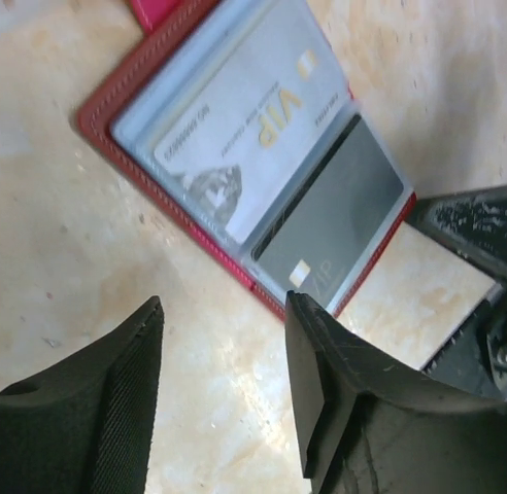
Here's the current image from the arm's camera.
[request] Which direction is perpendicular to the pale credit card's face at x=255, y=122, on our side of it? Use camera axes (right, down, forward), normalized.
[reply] [0.60, 0.17, -0.78]
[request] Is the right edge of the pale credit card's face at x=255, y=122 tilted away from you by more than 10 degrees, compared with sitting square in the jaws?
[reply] yes
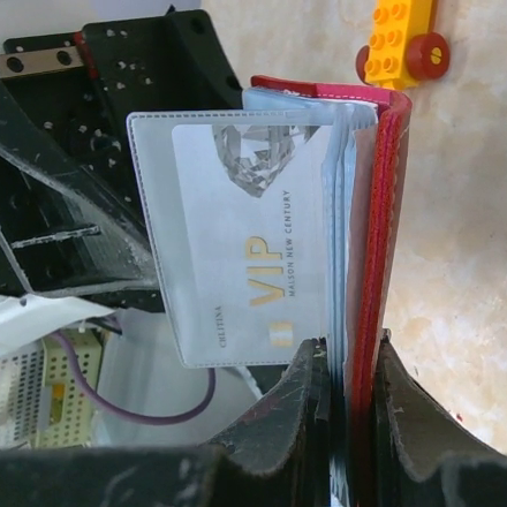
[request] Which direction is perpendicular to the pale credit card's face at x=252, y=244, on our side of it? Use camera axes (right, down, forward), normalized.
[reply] [-0.17, 0.39, -0.91]
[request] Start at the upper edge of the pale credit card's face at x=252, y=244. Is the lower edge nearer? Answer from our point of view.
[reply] no
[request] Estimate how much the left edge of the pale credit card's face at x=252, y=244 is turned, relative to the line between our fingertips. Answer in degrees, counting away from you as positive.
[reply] -1
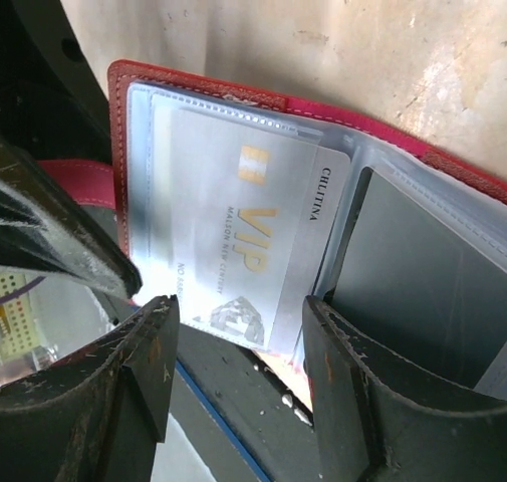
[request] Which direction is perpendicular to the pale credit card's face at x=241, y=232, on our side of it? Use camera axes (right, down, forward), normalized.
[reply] [-0.37, 0.46, -0.81]
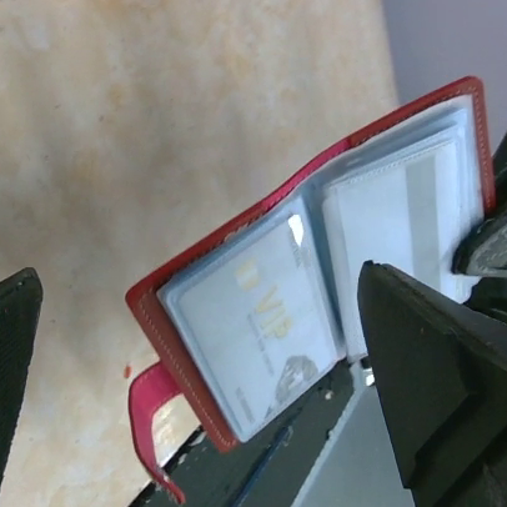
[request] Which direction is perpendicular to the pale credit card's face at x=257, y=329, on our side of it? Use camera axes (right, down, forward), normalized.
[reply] [0.57, 0.36, -0.74]
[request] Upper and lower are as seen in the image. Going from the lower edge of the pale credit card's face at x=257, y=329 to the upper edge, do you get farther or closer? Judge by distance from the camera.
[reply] closer
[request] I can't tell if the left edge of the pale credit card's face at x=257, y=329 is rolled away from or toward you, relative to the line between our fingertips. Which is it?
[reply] toward
